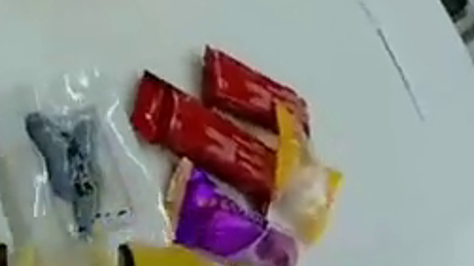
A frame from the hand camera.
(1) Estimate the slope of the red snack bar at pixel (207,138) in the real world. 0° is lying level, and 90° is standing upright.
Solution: 3 degrees
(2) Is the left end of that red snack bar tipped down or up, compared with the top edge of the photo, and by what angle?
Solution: 29 degrees up
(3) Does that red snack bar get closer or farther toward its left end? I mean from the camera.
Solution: Closer
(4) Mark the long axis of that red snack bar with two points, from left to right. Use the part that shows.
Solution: (131,96) and (282,180)
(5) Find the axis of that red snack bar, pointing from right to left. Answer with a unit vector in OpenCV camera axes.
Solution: (-0.79, -0.45, -0.43)
